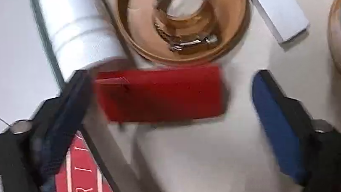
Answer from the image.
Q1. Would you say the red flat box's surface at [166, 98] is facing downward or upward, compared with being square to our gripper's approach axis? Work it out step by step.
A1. Normal (right, down, forward): [0.03, 0.72, -0.69]
Fingers: [-0.01, -0.57, 0.82]
Result: down

